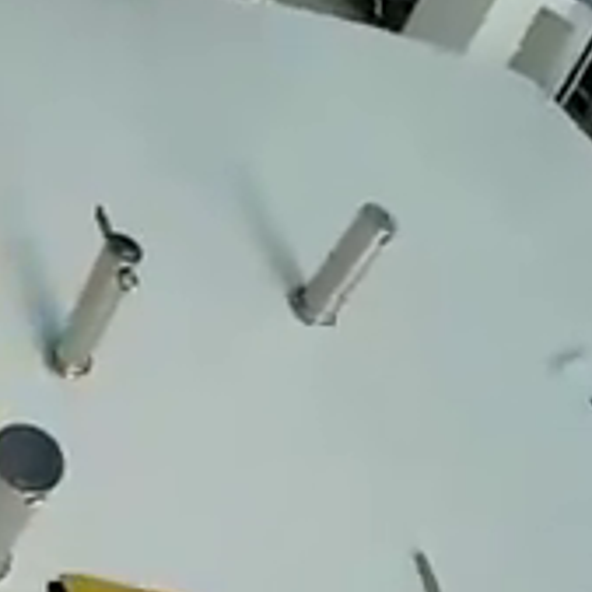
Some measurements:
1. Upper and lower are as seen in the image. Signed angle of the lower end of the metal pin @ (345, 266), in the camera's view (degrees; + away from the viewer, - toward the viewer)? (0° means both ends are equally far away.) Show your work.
Ends: lower (303, 320); upper (385, 211)
Axis, upper to lower (right, down, forward): [-0.53, 0.67, 0.53]
Result: 28
